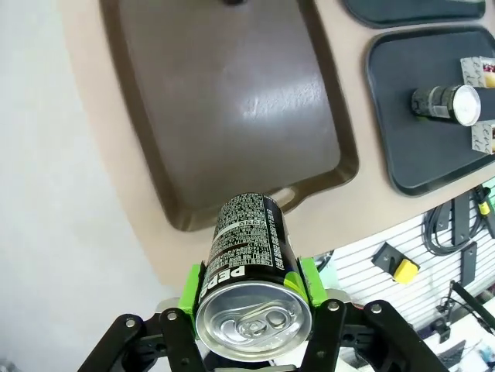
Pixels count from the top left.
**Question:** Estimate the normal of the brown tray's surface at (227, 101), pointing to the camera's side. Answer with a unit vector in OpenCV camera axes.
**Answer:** [0.02, 0.28, -0.96]

